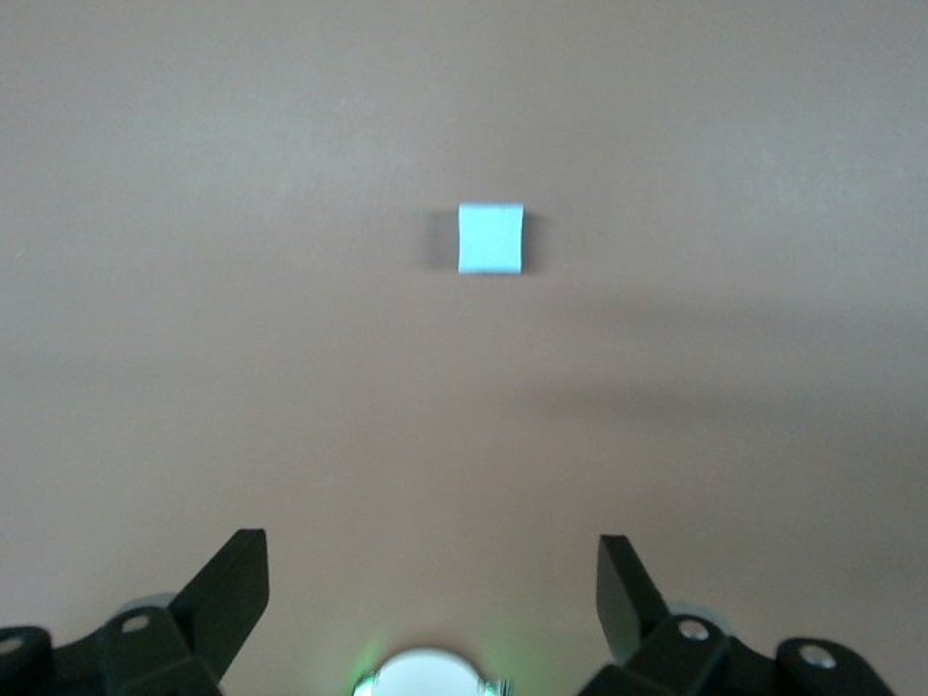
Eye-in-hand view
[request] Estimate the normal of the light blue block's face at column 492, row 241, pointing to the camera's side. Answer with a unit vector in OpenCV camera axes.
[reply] x=-0.01, y=0.27, z=-0.96
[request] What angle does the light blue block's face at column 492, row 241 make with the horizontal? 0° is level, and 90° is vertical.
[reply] 3°.
